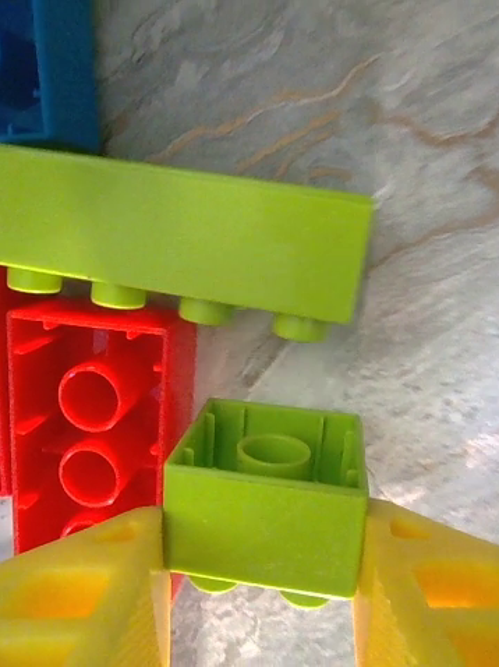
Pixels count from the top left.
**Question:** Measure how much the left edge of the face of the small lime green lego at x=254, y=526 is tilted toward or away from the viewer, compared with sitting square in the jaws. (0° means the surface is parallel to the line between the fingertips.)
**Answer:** 5° away from the viewer

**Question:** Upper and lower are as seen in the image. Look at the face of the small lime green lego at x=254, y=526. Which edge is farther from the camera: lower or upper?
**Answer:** the lower edge

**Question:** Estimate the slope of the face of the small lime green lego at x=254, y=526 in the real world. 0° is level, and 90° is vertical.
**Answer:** 5°

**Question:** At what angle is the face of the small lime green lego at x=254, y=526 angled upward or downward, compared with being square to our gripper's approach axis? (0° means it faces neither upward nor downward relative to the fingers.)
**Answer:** 17° upward

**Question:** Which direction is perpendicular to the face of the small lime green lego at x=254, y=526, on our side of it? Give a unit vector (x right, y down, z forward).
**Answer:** x=-0.11, y=0.15, z=-0.98

